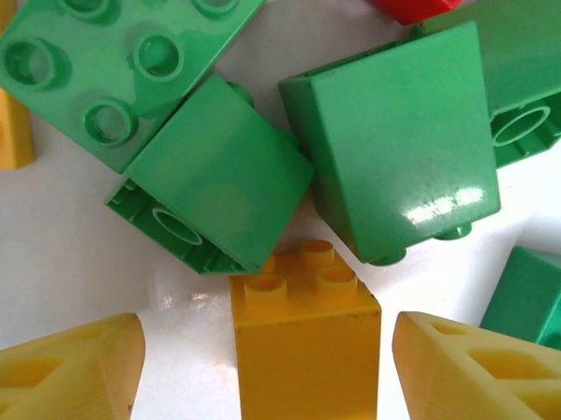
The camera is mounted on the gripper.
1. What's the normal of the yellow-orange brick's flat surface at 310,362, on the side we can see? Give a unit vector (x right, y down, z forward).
[0.16, 0.29, -0.94]
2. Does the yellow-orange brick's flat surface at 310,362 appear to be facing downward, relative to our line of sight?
Yes.
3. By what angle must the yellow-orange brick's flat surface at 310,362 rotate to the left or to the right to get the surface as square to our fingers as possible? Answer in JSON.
{"turn": "left", "degrees": 7}
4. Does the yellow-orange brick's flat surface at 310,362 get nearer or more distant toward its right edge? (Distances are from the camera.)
More distant.
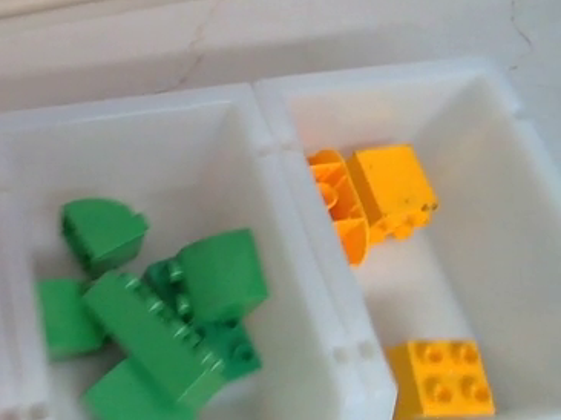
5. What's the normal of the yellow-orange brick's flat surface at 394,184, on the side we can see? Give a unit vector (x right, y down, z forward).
[0.34, -0.43, -0.84]
